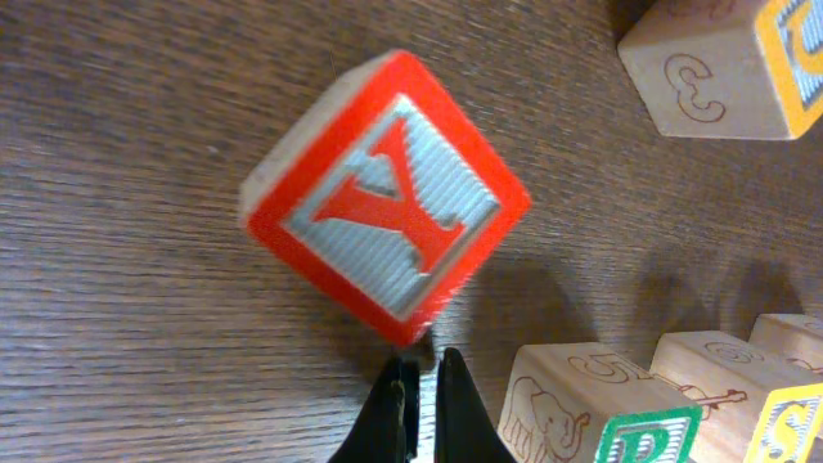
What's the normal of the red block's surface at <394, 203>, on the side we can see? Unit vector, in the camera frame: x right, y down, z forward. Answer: x=0.36, y=0.25, z=-0.90
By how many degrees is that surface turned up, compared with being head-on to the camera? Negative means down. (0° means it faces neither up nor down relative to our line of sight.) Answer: -11
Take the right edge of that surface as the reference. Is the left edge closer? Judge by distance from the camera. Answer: Yes.
